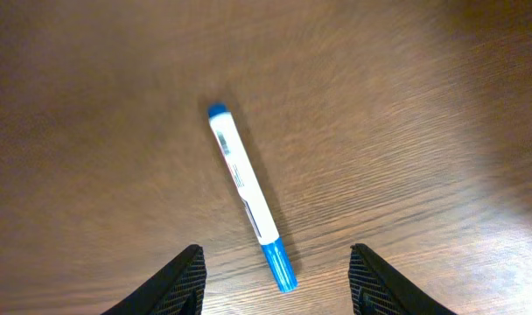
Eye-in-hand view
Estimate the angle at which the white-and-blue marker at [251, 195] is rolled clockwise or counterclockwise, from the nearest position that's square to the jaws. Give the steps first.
Ends: upper [215, 104]; lower [290, 291]
Axis, lower to upper (right, down, forward): (-0.36, -0.93, -0.06)
Fingers: (0.05, -0.44, 0.90)
Result: counterclockwise by 23 degrees
